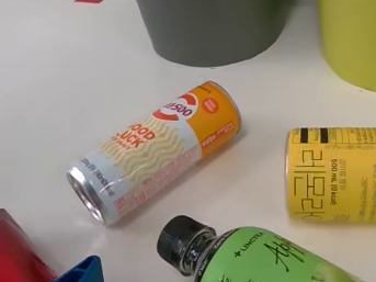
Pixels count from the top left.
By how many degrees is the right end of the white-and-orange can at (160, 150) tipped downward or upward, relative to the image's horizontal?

34° upward

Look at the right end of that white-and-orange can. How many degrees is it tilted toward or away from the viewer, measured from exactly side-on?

19° away from the viewer

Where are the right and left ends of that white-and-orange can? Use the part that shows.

(232, 100) and (83, 203)

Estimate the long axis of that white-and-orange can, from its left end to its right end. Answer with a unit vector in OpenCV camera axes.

[0.76, -0.54, 0.37]

